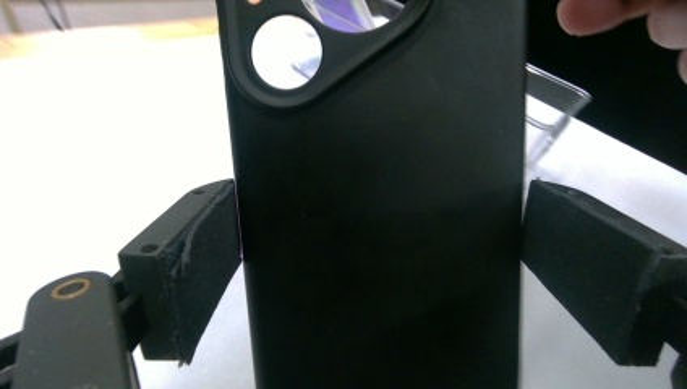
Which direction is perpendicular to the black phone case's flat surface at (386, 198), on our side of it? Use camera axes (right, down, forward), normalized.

x=0.02, y=0.02, z=-1.00

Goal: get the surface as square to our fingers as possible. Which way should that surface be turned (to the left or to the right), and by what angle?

turn it 1° left

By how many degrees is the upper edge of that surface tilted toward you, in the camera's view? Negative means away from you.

2

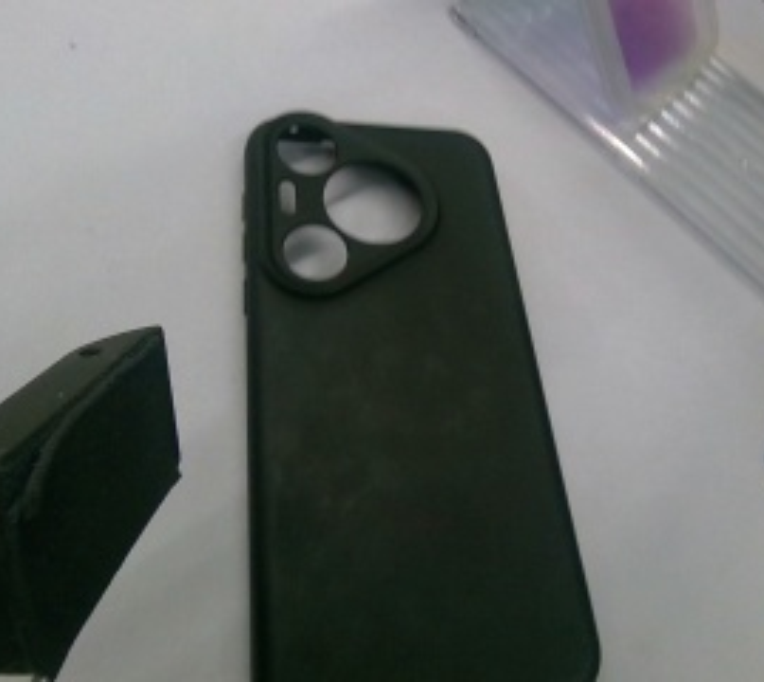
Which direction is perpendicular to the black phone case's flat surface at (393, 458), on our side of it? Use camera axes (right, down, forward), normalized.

x=0.17, y=-0.42, z=-0.89

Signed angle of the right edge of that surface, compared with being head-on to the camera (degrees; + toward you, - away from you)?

-11

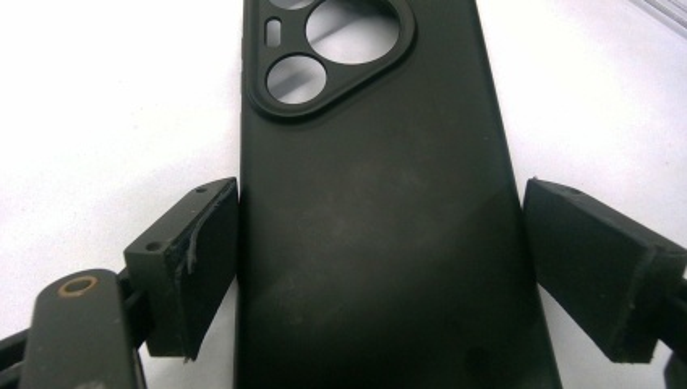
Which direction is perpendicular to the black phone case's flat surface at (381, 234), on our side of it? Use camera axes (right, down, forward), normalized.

x=-0.04, y=-0.30, z=-0.95

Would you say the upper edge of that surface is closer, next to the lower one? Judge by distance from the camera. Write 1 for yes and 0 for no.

0

